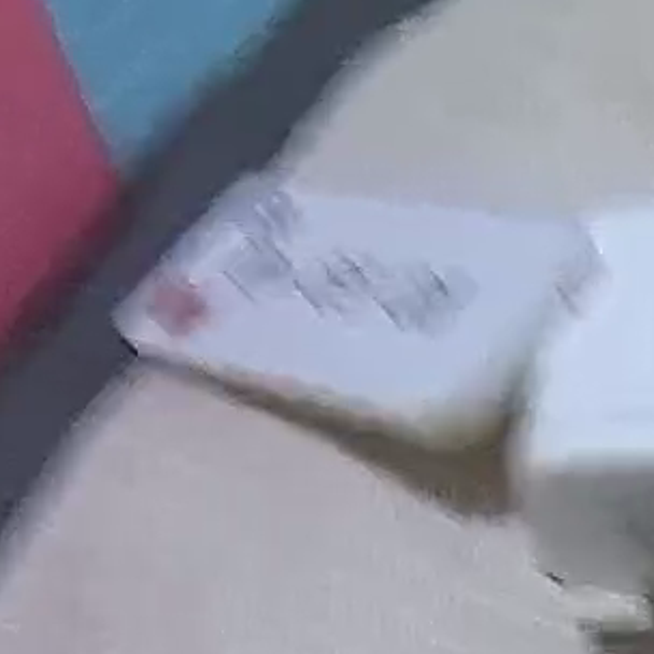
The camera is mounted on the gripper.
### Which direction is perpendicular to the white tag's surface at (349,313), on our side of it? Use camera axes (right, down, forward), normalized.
[-0.50, -0.67, -0.55]

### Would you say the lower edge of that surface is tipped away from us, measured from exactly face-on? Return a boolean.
False

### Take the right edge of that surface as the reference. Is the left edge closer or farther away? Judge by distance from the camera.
Farther away

